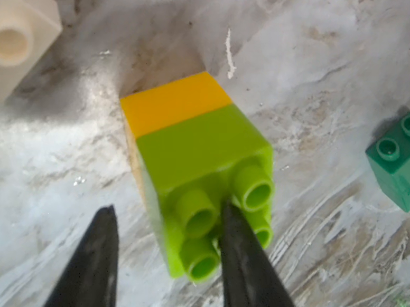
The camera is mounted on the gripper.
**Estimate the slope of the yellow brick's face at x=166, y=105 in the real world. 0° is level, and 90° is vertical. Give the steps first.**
Normal (right, down, forward): x=-0.03, y=-0.68, z=-0.73
Up: x=0.42, y=0.62, z=-0.66
Result: 87°

